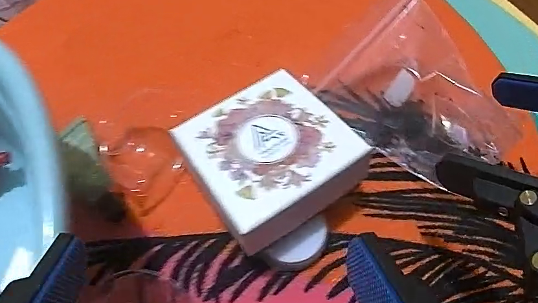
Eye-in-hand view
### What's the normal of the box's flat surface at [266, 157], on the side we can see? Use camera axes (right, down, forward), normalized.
x=-0.08, y=-0.58, z=-0.81

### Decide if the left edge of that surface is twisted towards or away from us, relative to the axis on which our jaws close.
away from us

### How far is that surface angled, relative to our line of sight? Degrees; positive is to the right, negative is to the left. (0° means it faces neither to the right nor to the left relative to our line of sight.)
-6

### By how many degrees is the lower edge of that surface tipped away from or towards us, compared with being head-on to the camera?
35° towards us

